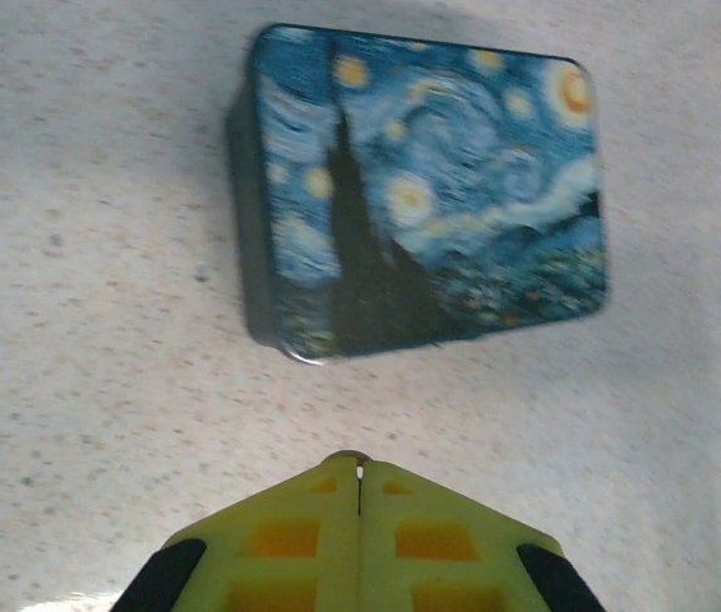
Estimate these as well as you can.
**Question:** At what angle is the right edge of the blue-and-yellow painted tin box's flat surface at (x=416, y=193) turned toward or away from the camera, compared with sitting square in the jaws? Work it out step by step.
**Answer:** Normal (right, down, forward): (0.41, -0.01, -0.91)
Line between the fingertips: (1.00, 0.00, -0.01)
Result: away from the camera by 25°

